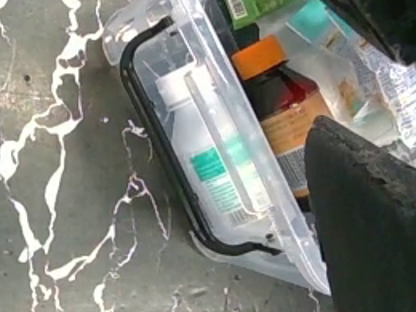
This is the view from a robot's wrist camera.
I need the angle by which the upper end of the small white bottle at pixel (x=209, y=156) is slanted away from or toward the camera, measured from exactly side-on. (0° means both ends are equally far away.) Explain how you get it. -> Ends: upper (x=174, y=71); lower (x=245, y=245)
Axis, lower to upper (right, down, forward): x=-0.37, y=-0.92, z=-0.13
Result: toward by 7 degrees
